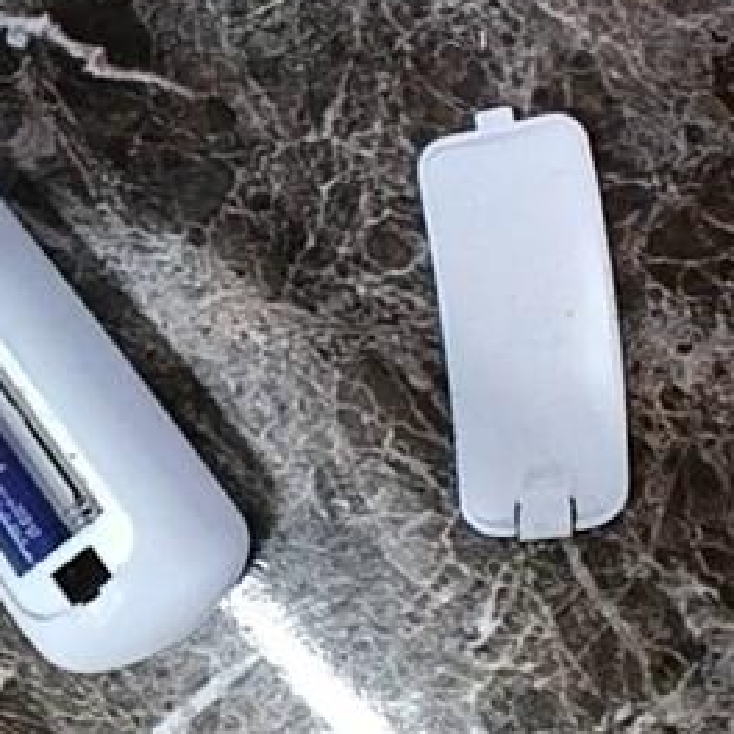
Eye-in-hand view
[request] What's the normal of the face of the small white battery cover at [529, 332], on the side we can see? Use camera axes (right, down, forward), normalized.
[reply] x=-0.20, y=0.11, z=-0.97
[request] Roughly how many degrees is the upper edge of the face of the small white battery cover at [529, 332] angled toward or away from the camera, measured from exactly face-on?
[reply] Toward the camera by 5°
